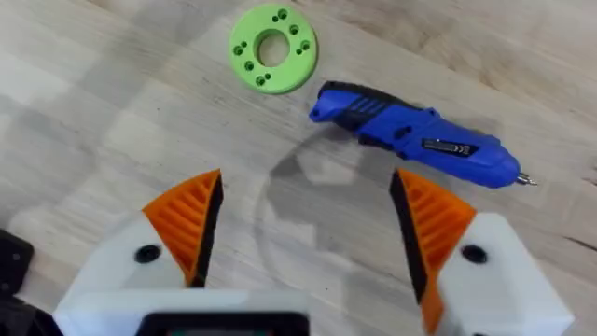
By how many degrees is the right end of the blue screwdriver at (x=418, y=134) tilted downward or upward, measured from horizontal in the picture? 24° down
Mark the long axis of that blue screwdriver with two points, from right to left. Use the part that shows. (x=535, y=185) and (x=319, y=91)
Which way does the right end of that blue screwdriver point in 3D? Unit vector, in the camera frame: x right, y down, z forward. [0.90, 0.42, -0.11]
